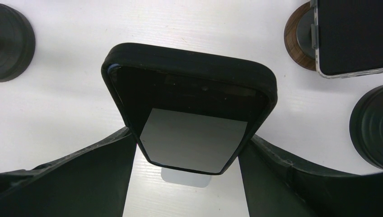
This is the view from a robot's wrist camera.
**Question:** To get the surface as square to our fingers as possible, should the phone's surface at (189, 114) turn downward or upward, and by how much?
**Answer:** turn it upward by 7 deg

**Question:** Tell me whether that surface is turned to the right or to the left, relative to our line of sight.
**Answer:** to the left

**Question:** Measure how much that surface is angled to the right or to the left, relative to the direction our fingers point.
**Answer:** to the left by 9 deg

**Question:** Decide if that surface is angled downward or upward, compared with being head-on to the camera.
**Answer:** downward

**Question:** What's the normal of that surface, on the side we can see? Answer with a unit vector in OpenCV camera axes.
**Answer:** (-0.15, 0.83, -0.54)

